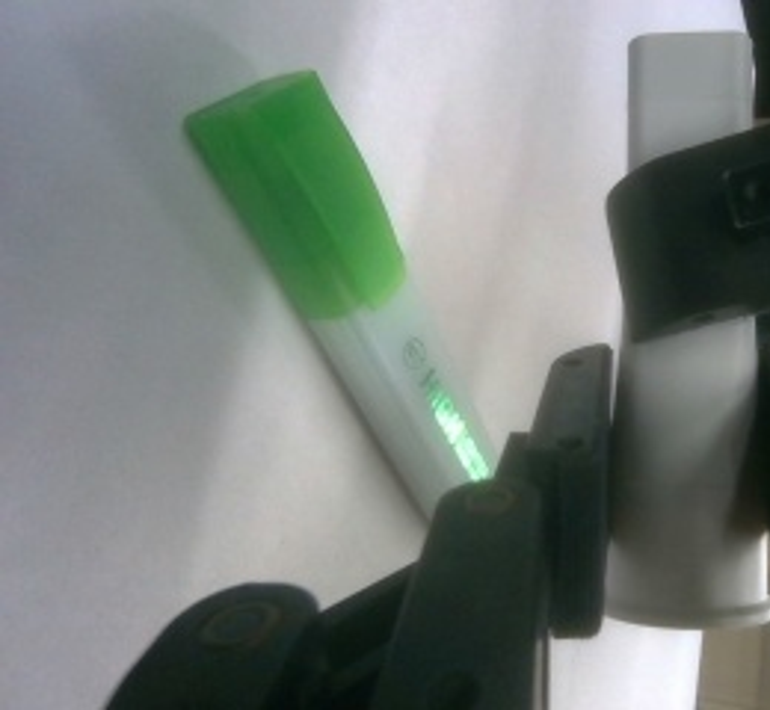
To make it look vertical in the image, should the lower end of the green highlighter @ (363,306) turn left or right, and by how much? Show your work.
Ends: lower (461,496); upper (250,85)
Result: turn it 27 degrees left
